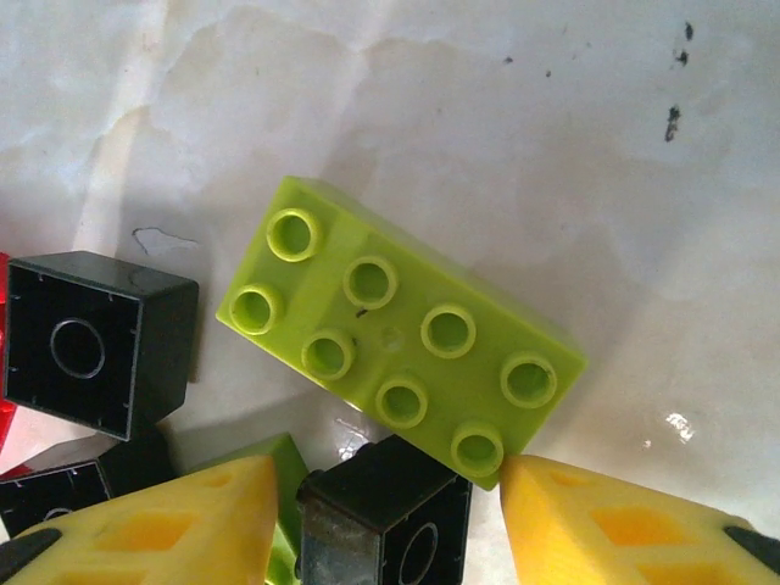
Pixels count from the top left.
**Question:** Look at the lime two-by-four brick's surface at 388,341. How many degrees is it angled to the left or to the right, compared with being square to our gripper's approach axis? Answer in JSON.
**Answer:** {"direction": "left", "degrees": 10}

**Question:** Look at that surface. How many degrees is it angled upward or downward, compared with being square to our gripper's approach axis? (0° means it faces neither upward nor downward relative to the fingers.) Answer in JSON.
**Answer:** {"direction": "up", "degrees": 18}

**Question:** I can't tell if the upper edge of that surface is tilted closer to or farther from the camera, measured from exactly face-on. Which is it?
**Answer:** Closer

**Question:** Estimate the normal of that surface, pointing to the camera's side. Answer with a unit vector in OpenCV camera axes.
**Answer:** x=-0.17, y=0.12, z=-0.98

